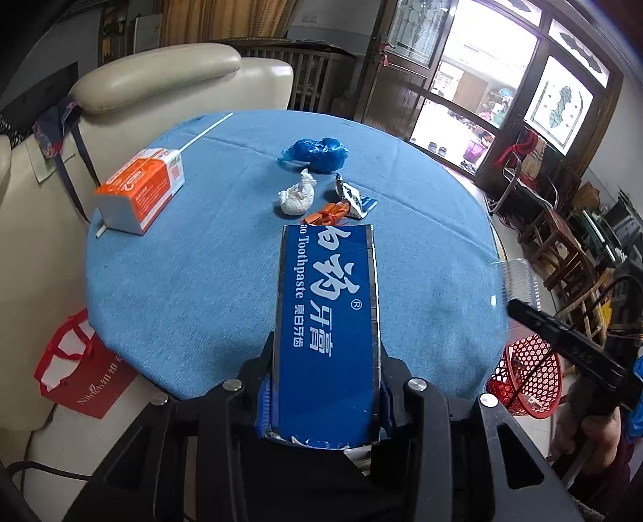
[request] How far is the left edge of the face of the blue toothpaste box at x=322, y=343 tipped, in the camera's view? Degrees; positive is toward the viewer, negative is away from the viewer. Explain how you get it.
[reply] Normal (right, down, forward): [-0.04, -0.41, -0.91]
Result: -2
